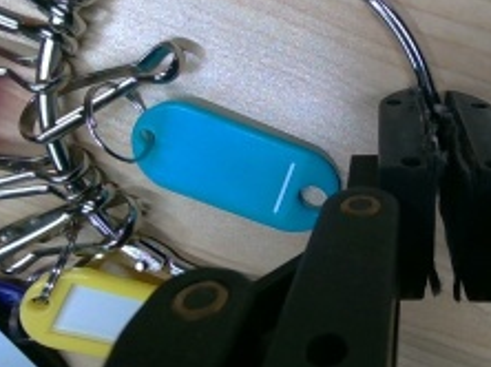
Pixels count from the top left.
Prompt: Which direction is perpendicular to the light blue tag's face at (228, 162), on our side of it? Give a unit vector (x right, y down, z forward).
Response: [-0.32, 0.38, -0.87]

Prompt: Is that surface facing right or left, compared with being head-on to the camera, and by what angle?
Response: 22° left

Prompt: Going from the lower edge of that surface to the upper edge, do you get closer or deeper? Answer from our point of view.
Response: Closer

